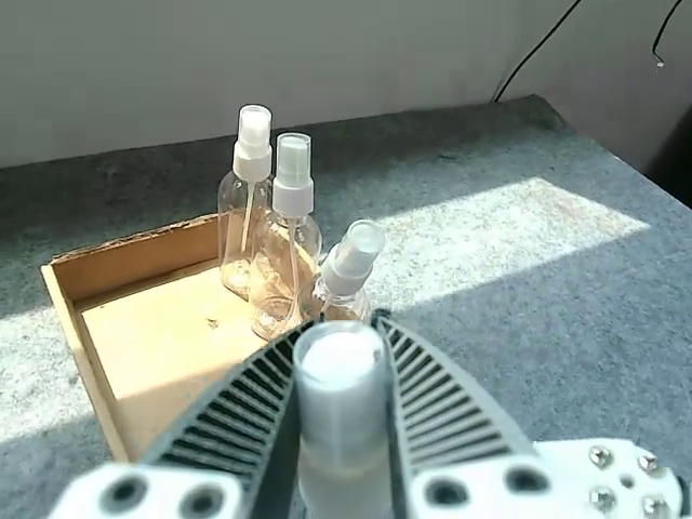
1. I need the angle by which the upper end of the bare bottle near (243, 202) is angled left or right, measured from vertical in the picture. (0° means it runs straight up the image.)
10 deg right
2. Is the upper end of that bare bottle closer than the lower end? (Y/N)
Y
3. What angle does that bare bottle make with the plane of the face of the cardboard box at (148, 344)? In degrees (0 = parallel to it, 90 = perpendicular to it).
85 deg
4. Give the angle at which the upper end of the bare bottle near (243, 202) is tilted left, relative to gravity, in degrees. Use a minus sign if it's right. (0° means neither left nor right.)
-6
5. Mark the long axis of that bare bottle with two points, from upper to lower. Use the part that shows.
(260, 105) and (226, 296)
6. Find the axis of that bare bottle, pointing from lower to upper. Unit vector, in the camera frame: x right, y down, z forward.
(0.28, -0.67, -0.69)
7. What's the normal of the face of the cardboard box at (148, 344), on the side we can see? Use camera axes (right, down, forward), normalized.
(0.20, -0.69, -0.70)
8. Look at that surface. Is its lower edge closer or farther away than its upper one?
closer
